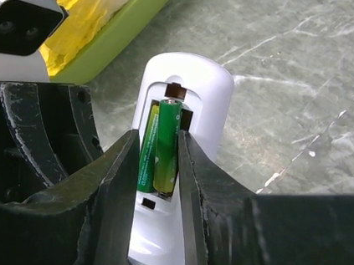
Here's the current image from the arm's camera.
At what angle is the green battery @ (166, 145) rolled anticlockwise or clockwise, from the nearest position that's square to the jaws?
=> Clockwise by 4 deg
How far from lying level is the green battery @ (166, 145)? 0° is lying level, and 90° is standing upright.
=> 28 deg
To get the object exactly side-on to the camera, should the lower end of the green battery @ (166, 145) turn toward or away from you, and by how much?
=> Turn it toward me by 15 deg
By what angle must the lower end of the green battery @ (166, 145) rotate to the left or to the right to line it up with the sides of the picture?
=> Turn it right by 3 deg
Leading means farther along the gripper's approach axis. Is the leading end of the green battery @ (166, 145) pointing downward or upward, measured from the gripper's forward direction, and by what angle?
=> Up by 47 deg
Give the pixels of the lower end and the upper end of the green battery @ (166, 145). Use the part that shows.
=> (164, 194) and (169, 98)
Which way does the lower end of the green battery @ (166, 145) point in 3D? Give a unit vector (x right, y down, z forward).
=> [-0.05, 0.97, 0.22]
